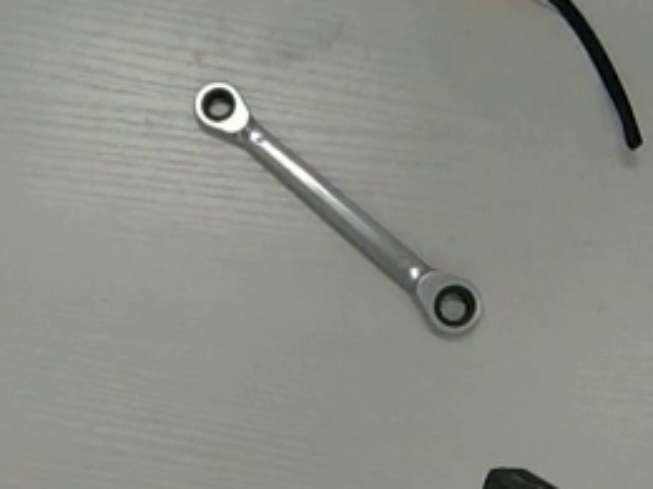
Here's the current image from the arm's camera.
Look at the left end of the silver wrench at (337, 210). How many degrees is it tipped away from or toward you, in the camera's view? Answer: Away by 5°.
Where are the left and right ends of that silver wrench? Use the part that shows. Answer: (199, 92) and (473, 327)
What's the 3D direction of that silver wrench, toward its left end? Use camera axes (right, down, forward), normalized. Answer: x=-0.76, y=-0.65, z=0.07
